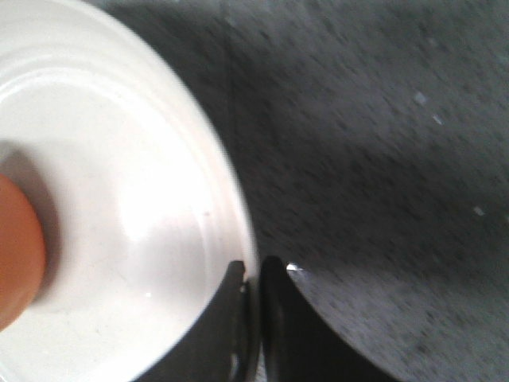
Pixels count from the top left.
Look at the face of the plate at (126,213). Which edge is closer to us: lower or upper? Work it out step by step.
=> Normal (right, down, forward): [-0.28, 0.10, -0.95]
Result: upper
